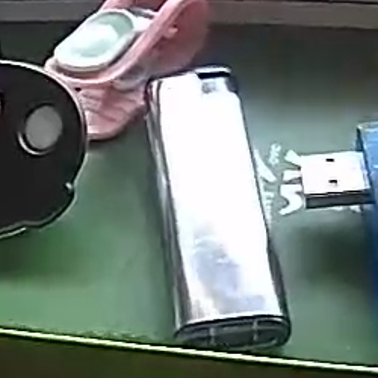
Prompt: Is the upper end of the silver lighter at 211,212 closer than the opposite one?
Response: No.

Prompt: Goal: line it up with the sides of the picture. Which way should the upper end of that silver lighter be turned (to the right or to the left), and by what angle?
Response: Turn it 10° right.

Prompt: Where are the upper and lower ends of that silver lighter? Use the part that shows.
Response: 184,71 and 236,354

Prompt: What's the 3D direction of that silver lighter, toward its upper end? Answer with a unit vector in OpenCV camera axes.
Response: (-0.11, -0.70, 0.71)

